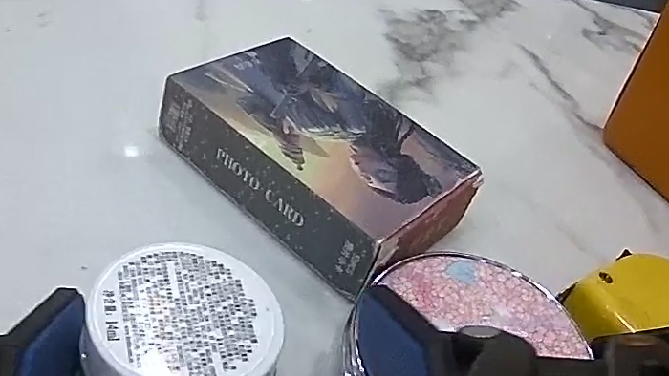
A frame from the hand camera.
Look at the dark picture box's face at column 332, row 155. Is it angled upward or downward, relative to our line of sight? up
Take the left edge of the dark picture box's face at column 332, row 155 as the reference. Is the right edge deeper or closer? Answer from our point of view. deeper
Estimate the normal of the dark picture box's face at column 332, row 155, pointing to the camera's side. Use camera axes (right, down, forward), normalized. x=0.27, y=-0.74, z=-0.62
